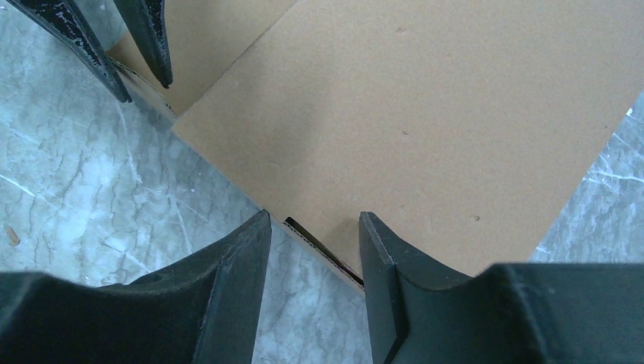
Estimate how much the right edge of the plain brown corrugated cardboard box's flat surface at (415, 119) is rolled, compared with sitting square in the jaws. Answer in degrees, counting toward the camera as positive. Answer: -15
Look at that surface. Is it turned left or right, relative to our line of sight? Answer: Right.
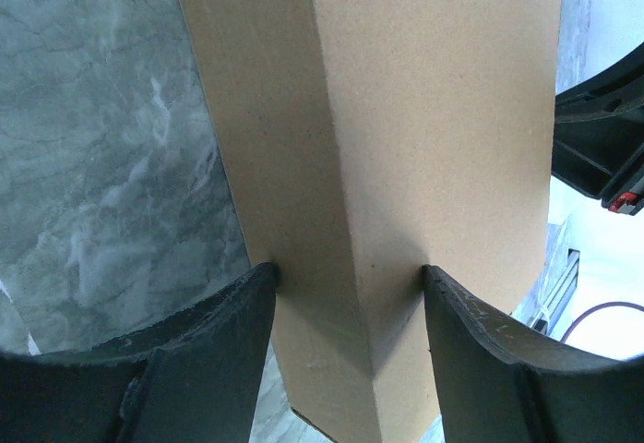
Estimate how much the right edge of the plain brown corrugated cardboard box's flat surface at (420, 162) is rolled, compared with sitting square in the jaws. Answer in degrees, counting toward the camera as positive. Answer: -49
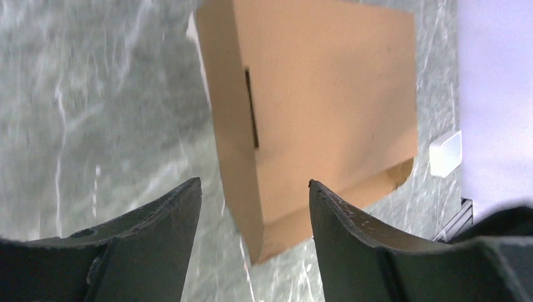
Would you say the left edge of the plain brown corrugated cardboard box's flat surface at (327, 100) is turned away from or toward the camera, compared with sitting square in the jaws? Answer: Toward.
